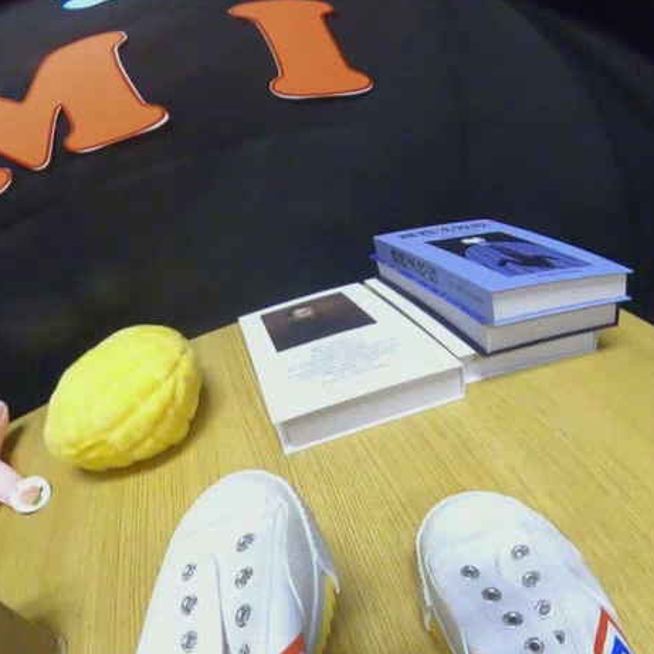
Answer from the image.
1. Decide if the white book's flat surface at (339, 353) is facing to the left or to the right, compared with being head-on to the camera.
to the left
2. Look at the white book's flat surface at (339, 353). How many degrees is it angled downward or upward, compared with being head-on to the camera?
61° upward
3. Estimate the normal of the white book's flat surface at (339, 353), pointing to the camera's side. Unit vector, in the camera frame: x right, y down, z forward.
(-0.26, -0.88, -0.40)
